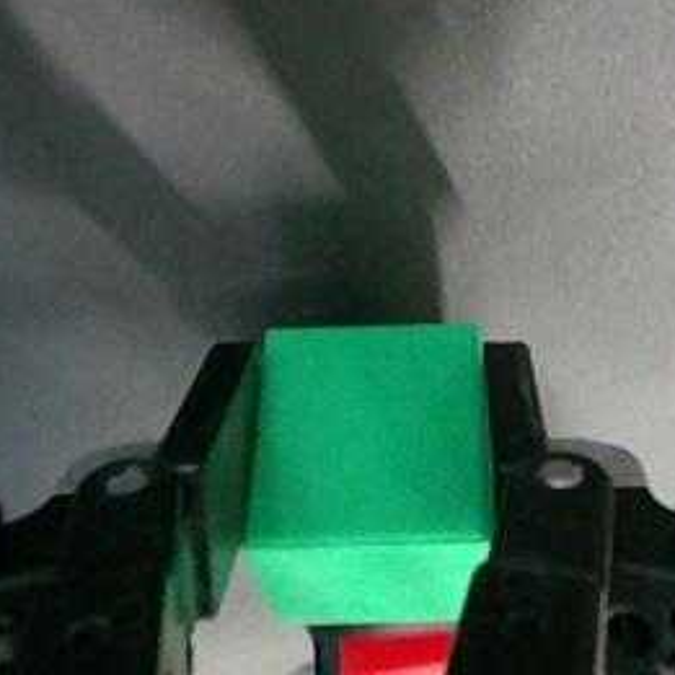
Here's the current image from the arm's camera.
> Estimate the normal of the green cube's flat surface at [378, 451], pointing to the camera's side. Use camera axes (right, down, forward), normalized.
[-0.13, -0.51, -0.85]
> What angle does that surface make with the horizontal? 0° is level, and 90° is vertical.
89 degrees.
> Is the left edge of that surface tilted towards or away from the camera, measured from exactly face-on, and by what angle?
Away by 6 degrees.
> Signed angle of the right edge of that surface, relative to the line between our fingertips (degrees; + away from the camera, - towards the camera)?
-2
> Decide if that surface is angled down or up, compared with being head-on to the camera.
Up.
